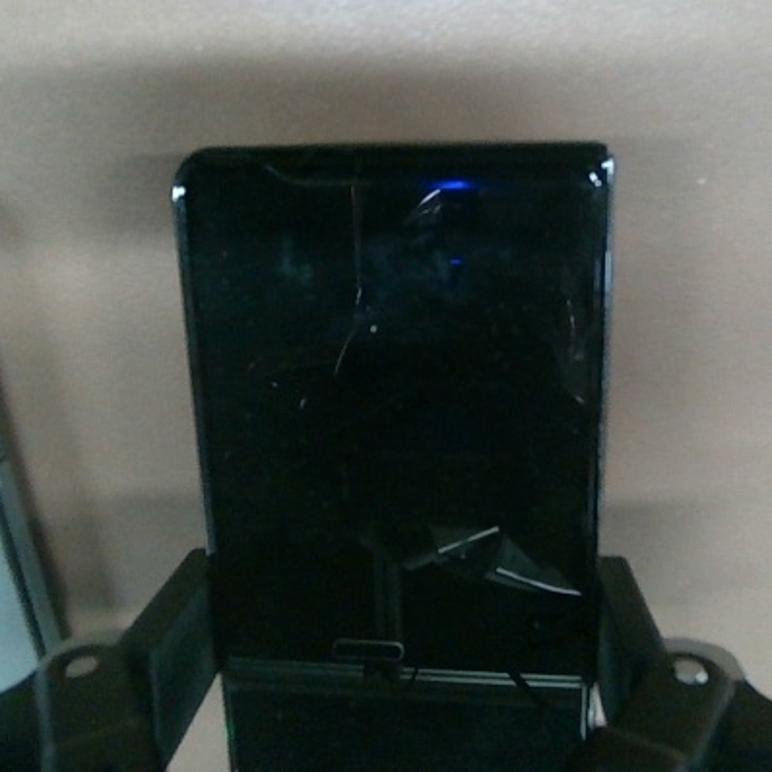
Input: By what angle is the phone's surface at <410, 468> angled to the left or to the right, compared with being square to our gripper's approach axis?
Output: 4 degrees to the left
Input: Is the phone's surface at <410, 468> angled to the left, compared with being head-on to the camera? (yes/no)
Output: yes
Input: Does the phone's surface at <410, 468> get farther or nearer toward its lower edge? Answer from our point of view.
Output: farther
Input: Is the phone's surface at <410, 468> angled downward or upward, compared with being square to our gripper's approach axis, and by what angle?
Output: 6 degrees downward
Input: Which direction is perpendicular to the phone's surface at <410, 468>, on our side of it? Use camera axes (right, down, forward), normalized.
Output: [-0.16, 0.32, -0.93]
